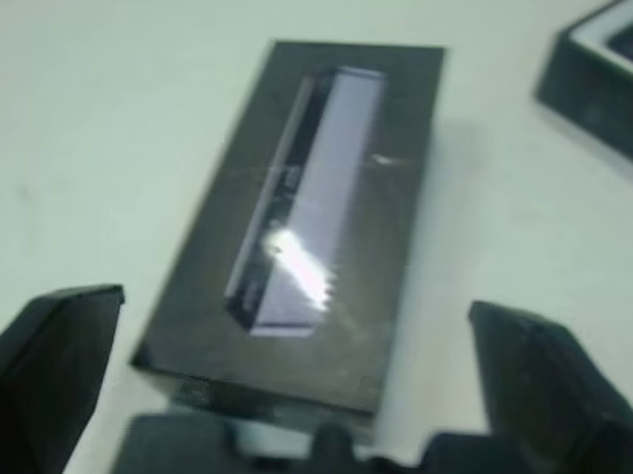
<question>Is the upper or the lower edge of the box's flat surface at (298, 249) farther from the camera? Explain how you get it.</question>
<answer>Normal (right, down, forward): (-0.07, -0.63, -0.78)
Result: Upper</answer>
